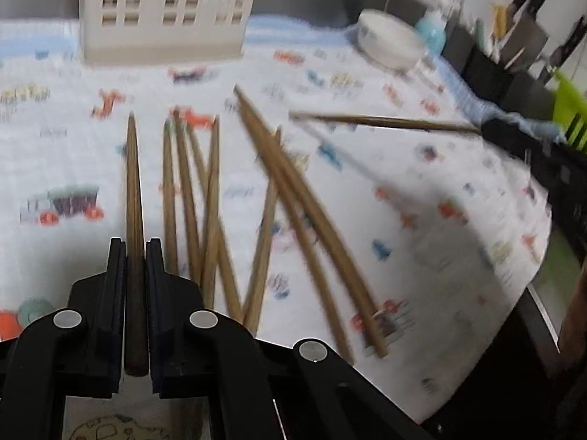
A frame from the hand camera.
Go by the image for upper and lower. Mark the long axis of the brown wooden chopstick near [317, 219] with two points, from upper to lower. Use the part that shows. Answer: [228, 93] and [389, 352]
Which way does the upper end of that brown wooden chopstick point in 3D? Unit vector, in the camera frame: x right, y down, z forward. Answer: x=-0.49, y=-0.78, z=0.39
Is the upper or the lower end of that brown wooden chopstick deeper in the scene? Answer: The upper end.
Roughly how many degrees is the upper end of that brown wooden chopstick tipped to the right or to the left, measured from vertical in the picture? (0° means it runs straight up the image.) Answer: 32 degrees to the left.
